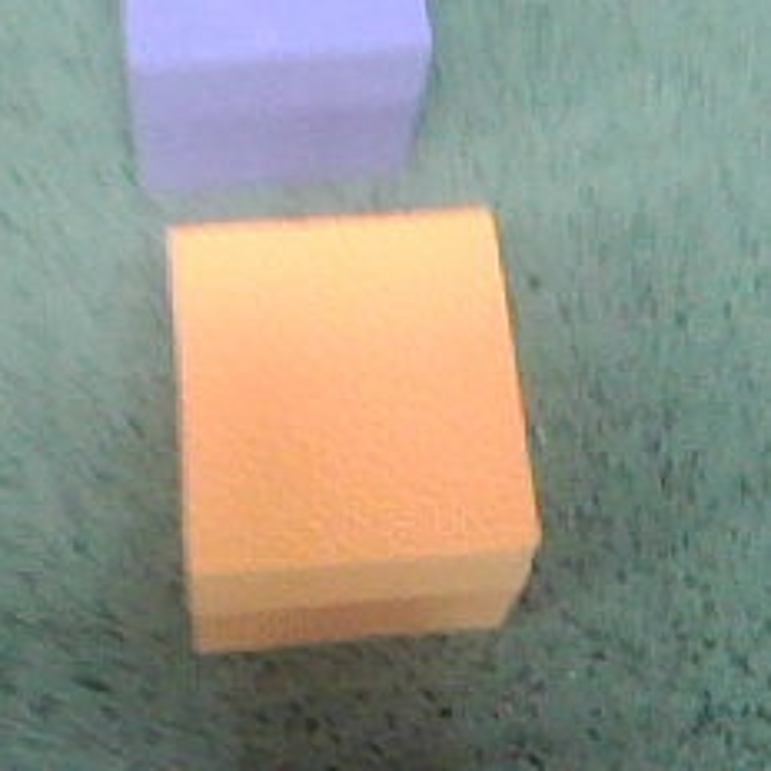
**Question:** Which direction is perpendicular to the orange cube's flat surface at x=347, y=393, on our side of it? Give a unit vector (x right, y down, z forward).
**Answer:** (0.07, -0.29, -0.95)

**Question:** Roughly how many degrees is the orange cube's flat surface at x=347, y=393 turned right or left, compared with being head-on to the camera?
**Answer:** right by 3 degrees

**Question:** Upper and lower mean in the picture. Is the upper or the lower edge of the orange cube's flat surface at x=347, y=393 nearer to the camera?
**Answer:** the lower edge

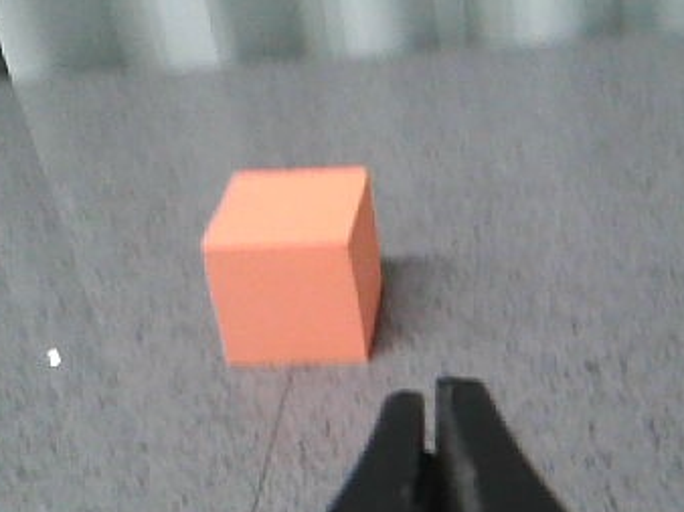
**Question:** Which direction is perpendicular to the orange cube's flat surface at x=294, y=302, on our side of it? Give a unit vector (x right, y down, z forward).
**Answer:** (-0.12, 0.55, -0.83)

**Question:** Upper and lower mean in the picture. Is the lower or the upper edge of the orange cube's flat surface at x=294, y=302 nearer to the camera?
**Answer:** the upper edge

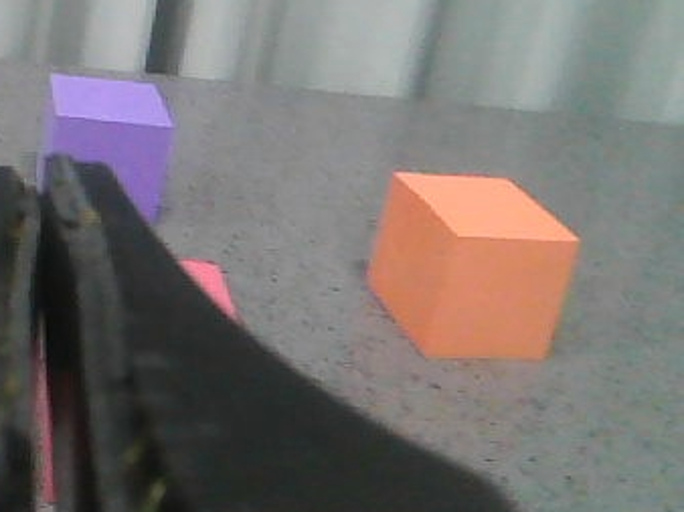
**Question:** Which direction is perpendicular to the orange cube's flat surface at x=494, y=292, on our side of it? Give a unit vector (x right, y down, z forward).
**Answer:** (0.35, 0.52, -0.78)

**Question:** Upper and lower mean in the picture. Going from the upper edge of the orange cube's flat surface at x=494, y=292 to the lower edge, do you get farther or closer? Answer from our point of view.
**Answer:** farther

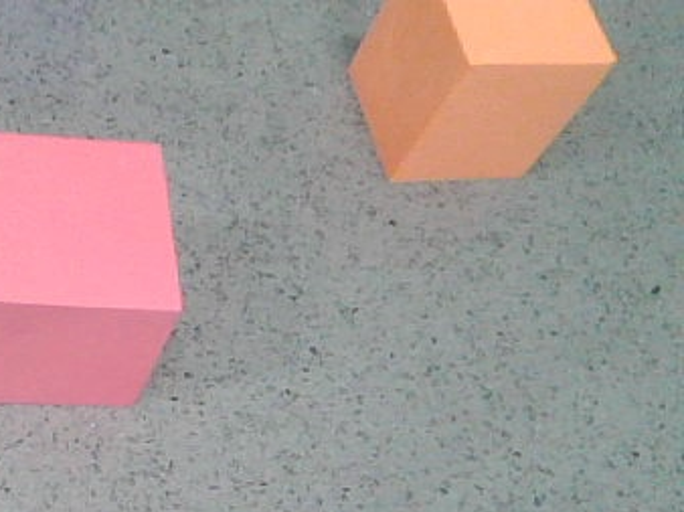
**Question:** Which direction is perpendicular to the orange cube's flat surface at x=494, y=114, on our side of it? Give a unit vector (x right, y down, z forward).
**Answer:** (0.26, 0.82, -0.51)

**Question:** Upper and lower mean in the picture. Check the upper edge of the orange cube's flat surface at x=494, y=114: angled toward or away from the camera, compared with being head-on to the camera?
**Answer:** toward the camera

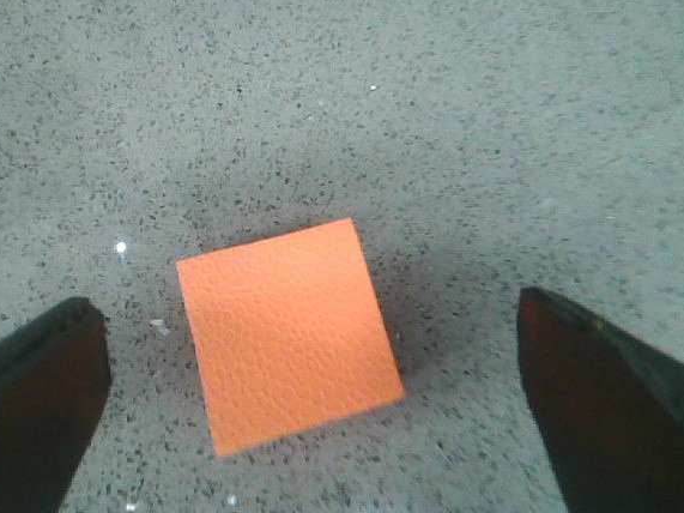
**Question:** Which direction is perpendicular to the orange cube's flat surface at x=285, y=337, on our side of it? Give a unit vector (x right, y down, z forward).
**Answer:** (0.11, -0.26, -0.96)

